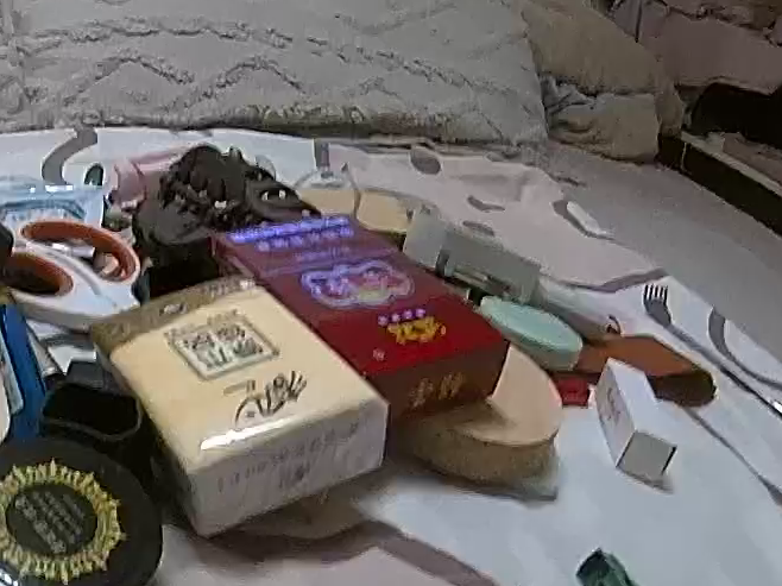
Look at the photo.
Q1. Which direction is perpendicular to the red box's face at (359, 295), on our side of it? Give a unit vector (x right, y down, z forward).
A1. [0.17, -0.85, -0.49]

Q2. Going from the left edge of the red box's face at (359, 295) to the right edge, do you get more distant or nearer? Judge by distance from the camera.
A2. More distant

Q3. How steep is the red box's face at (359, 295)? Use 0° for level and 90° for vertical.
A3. 10 deg

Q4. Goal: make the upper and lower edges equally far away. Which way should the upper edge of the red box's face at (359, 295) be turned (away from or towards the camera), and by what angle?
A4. Turn it 60 deg towards the camera

